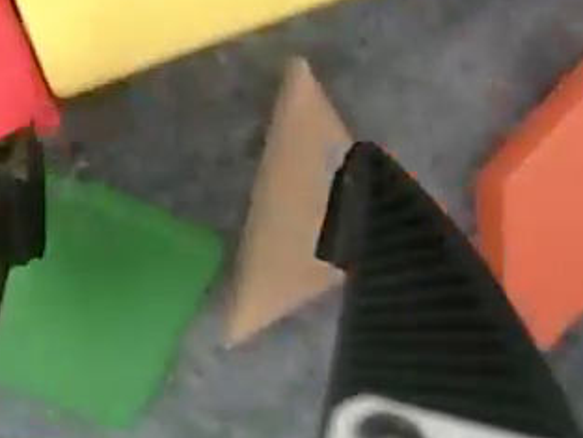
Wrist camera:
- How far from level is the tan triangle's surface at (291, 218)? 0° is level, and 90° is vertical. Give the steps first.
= Normal (right, down, forward): [0.21, 0.29, -0.93]
Up: [0.28, 0.33, -0.90]
Result: 5°
